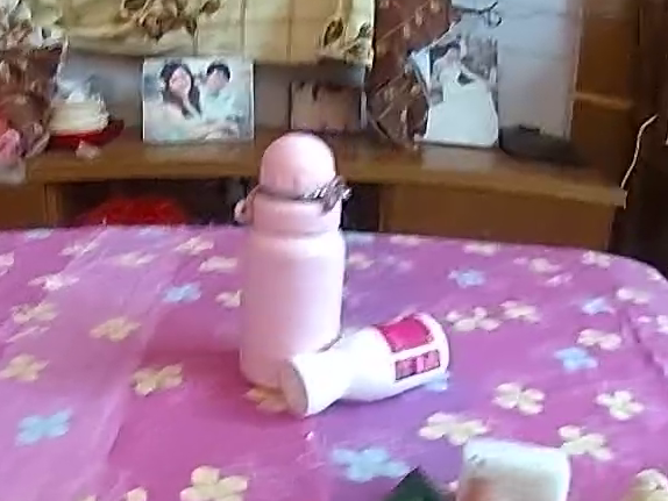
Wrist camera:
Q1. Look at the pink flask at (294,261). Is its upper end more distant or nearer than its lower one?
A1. Nearer

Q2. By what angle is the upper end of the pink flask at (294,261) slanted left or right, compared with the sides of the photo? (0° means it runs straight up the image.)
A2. 7° right

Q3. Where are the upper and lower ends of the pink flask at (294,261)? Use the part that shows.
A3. (309,134) and (278,389)

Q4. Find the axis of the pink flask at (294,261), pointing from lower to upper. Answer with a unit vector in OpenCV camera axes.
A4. [0.13, -0.97, -0.19]

